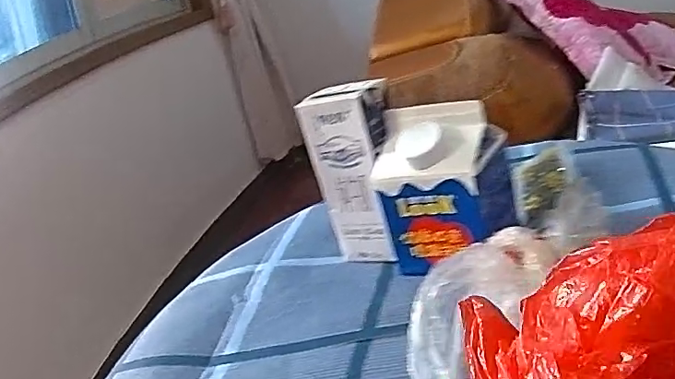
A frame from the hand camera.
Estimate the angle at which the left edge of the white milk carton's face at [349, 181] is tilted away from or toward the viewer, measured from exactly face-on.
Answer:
Away from the viewer by 38°
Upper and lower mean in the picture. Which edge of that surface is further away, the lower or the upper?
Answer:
The lower edge
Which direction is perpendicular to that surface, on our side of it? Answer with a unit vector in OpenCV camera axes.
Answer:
(-0.57, 0.42, -0.70)
